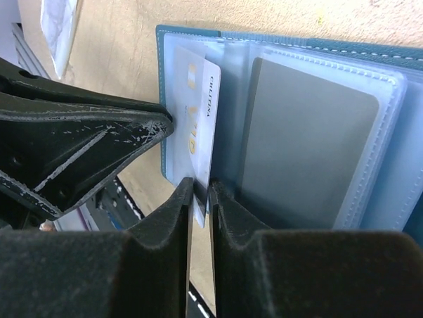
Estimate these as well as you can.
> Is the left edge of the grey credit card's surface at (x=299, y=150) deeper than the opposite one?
Yep
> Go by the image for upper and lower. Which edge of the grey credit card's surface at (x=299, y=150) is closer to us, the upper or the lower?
The upper edge
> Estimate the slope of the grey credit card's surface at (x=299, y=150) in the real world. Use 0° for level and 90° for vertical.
8 degrees
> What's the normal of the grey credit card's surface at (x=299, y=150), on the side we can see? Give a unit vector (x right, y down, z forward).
x=-0.83, y=0.22, z=-0.51
